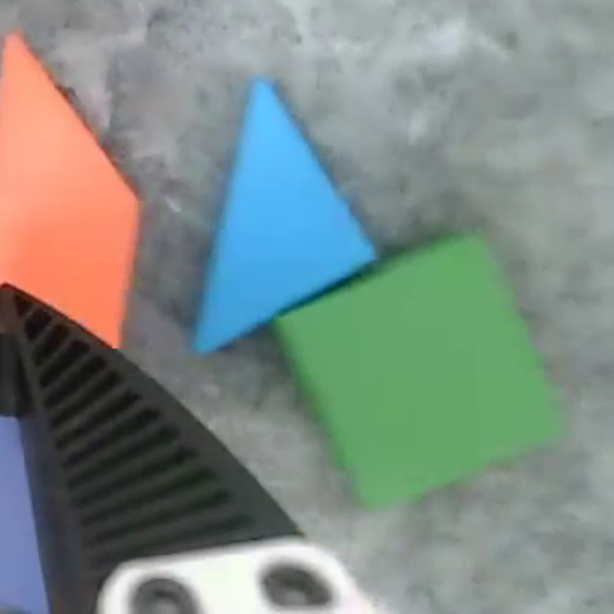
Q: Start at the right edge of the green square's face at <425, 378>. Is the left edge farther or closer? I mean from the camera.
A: closer
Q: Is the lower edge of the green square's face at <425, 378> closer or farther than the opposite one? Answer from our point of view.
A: farther
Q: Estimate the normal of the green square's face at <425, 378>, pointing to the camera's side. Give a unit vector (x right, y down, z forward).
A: (0.27, 0.14, -0.95)
